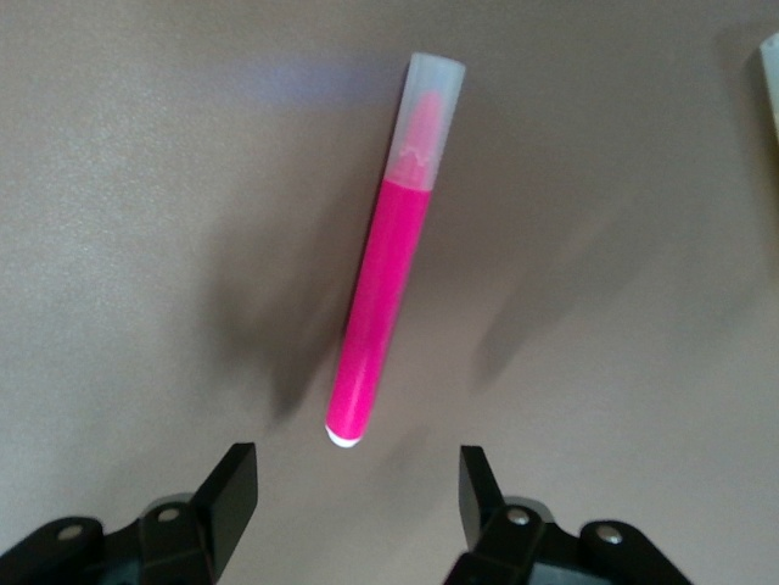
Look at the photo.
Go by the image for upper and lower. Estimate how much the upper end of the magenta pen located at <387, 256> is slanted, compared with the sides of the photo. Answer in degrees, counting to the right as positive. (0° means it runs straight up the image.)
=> 14
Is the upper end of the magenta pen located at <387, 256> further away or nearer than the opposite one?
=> nearer
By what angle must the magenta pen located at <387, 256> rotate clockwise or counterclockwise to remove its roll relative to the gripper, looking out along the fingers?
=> turn it counterclockwise by 15 degrees
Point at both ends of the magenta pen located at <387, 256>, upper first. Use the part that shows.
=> <438, 55> and <340, 446>
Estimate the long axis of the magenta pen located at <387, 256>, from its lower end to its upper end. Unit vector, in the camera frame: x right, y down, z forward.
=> x=0.24, y=-0.92, z=-0.31
